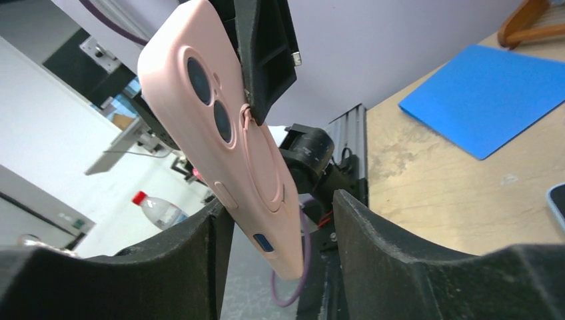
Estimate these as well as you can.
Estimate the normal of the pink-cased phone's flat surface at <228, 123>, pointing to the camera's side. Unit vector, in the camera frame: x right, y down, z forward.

[0.94, -0.23, -0.23]

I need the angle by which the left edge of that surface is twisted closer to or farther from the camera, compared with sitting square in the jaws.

72° closer to the camera

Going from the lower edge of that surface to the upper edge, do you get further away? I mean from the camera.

Yes

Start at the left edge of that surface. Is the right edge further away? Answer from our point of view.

Yes

